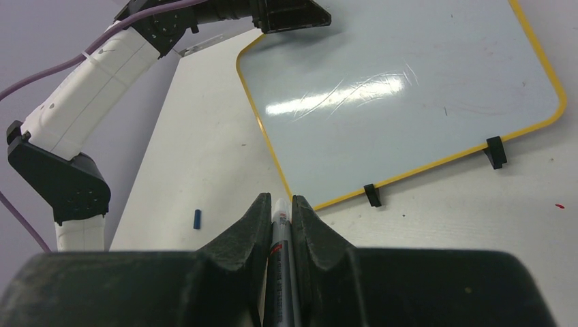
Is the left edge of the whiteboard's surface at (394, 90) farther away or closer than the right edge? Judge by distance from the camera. Farther away.
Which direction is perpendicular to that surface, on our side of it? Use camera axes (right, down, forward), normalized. [-0.53, 0.13, -0.84]
